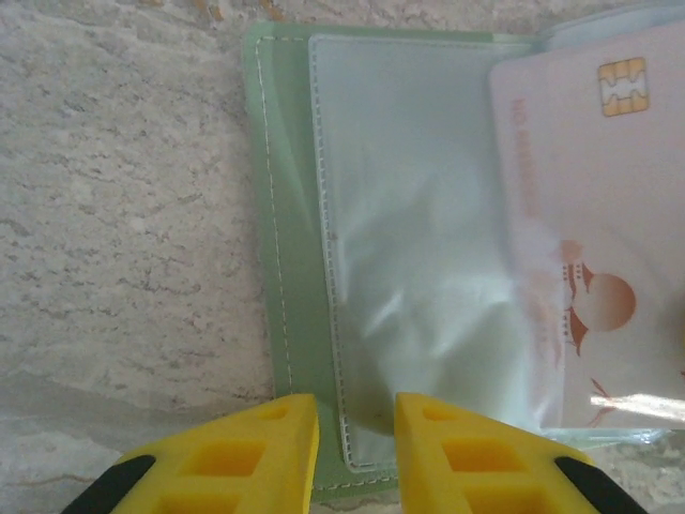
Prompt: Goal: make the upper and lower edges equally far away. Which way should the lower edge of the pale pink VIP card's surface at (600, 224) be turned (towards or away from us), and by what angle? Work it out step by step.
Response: Normal (right, down, forward): (-0.36, 0.07, -0.93)
Result: 0°

